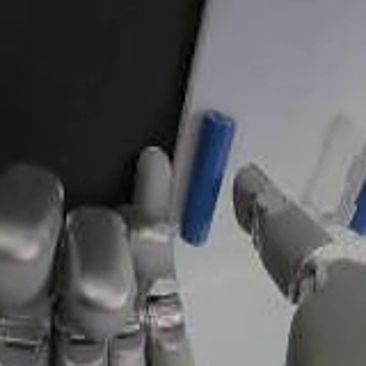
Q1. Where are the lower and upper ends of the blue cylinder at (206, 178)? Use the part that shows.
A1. (191, 243) and (221, 113)

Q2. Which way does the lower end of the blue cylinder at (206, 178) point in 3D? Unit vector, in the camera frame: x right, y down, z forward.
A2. [-0.22, 0.88, 0.43]

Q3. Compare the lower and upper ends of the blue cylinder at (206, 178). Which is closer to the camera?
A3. upper

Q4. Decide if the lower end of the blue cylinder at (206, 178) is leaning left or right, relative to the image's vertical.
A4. left

